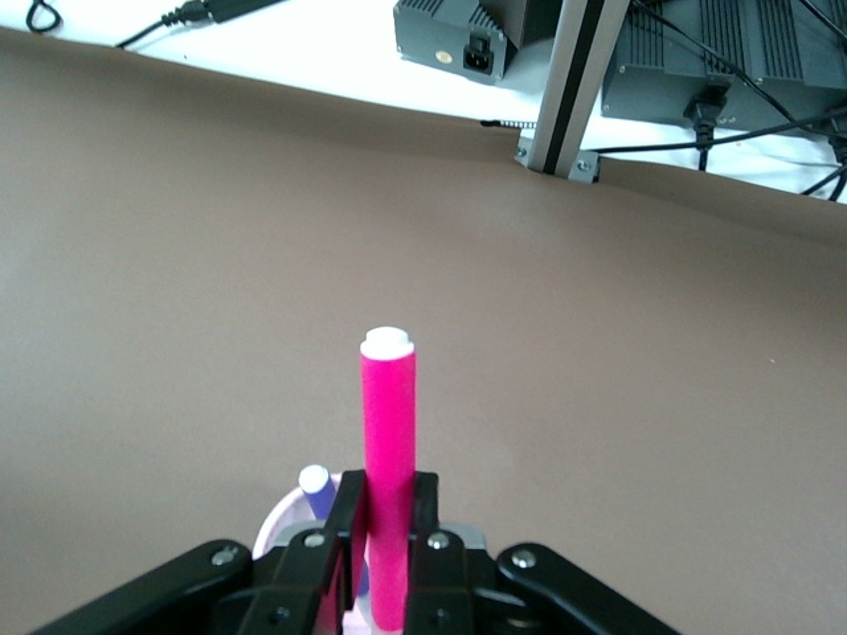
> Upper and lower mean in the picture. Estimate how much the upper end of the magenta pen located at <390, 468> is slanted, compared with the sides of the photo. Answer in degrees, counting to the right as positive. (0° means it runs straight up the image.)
0
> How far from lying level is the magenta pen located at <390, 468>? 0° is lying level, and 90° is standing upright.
44°
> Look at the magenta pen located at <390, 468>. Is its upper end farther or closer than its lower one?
Closer
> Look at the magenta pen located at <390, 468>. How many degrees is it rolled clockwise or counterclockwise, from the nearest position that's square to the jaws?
2° CW
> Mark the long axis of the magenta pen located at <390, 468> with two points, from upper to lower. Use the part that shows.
<390, 327> and <389, 630>
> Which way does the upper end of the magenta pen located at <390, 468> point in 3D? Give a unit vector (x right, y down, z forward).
(0.03, -0.94, -0.34)
